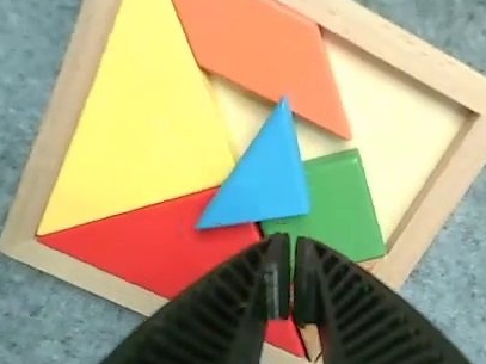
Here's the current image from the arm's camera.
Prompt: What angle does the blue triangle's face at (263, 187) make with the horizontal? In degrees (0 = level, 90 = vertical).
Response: 4 deg.

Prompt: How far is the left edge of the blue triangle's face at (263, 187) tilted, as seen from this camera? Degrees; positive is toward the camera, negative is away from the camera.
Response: -11

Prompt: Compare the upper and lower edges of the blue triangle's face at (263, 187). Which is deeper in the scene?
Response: The lower edge.

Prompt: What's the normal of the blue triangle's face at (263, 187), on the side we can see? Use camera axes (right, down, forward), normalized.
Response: (-0.21, 0.35, -0.91)

